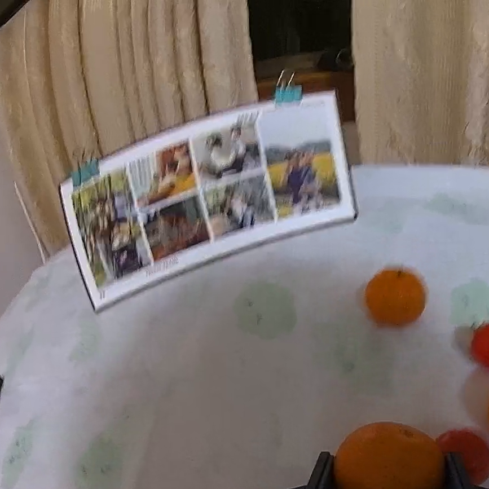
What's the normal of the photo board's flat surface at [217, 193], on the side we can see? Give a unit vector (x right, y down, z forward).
[0.03, 0.11, -0.99]
